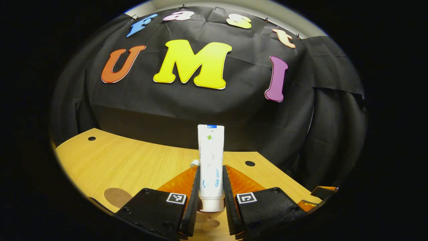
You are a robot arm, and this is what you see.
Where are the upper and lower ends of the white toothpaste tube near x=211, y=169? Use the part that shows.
x=211, y=124 and x=211, y=212

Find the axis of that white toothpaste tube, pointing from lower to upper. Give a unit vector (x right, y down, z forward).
x=-0.01, y=-0.88, z=0.47

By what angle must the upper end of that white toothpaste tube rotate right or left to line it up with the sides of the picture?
0°

